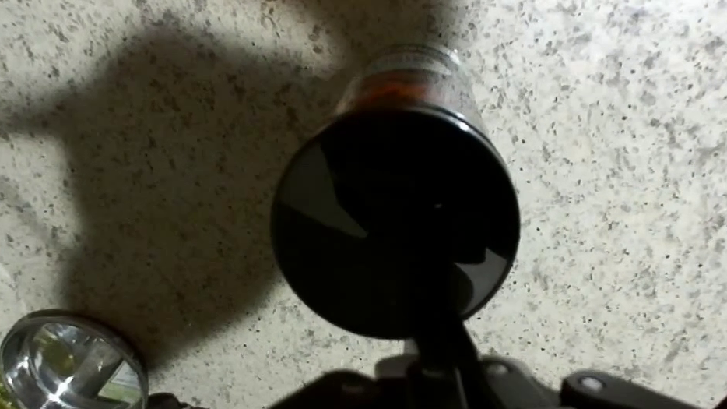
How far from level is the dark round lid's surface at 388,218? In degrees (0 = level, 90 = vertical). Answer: 6°.
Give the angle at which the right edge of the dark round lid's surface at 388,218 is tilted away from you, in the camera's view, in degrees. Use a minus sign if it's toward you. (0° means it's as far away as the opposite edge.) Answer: -1
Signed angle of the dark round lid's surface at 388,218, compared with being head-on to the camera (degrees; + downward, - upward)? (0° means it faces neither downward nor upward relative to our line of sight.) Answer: 15
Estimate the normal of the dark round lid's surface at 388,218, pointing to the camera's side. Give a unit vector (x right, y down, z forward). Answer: x=-0.06, y=0.24, z=-0.97
